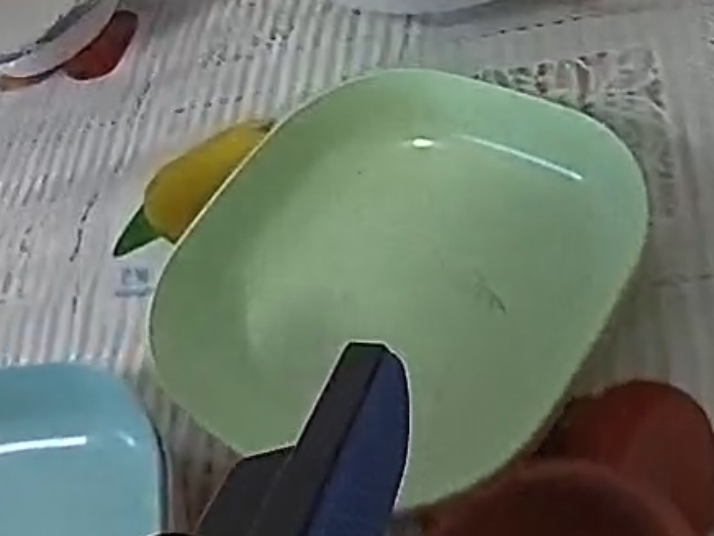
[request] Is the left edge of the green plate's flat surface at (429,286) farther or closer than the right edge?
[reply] Farther
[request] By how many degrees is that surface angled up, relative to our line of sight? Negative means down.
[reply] 35
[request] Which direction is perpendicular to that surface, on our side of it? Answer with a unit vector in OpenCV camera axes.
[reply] [-0.35, -0.56, -0.75]
